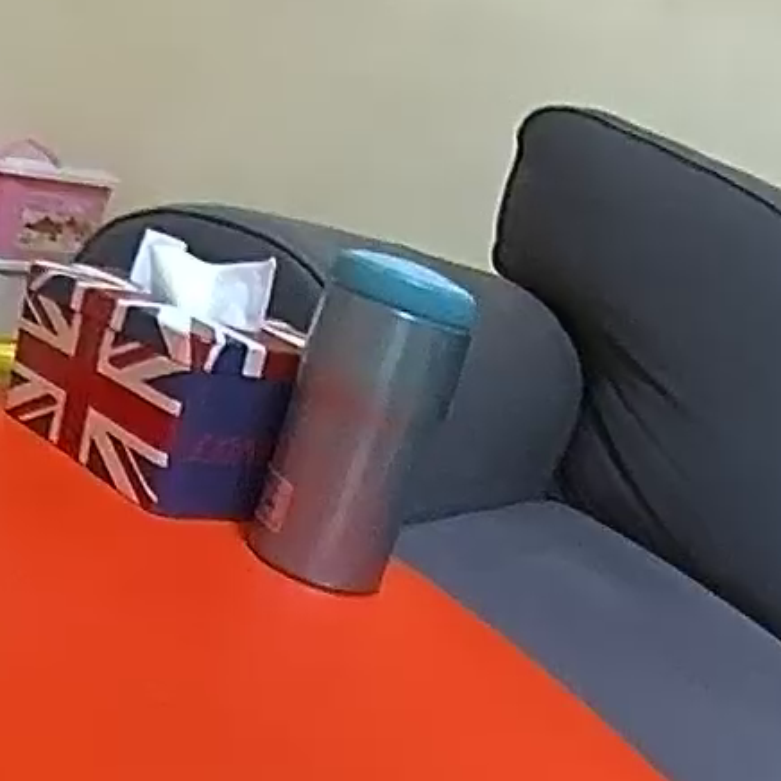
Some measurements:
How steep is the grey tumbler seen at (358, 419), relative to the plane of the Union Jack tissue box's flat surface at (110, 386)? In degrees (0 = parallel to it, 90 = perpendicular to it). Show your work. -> Ends: upper (407, 259); lower (305, 581)
Axis, lower to upper (right, down, forward): (0.32, -0.93, -0.17)
Other normal: (-0.68, -0.11, -0.73)
Result: 1 deg
